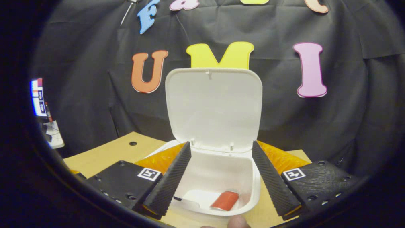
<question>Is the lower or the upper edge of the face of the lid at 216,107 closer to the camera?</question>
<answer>upper</answer>
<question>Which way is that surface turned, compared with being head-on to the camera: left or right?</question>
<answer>left</answer>
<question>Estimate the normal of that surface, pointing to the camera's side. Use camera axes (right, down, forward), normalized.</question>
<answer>x=-0.32, y=0.37, z=-0.87</answer>
